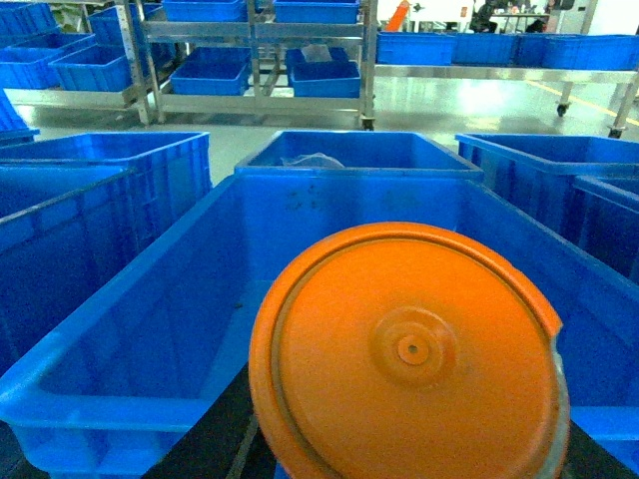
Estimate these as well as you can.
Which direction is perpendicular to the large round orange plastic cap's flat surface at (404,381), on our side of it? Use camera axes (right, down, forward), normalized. x=-0.04, y=-0.24, z=-0.97
